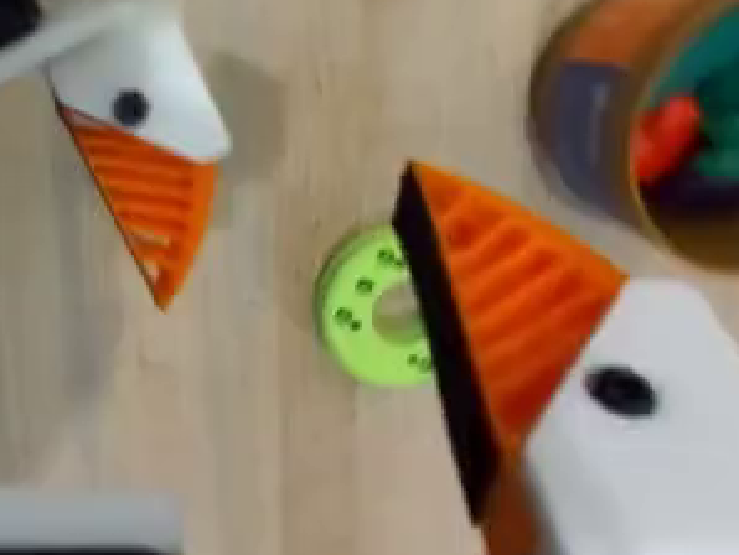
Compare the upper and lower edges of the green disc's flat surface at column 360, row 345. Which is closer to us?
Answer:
the upper edge
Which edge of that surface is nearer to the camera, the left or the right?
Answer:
the left edge
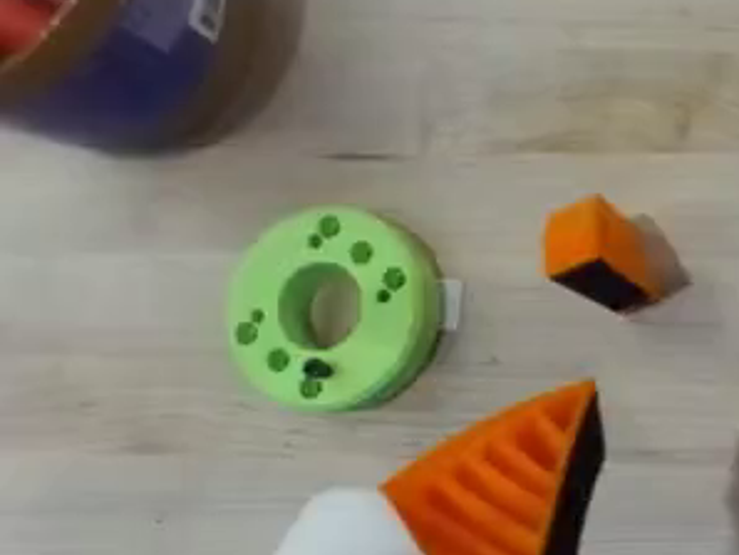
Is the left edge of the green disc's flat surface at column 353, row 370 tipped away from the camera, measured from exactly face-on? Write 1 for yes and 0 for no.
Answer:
1
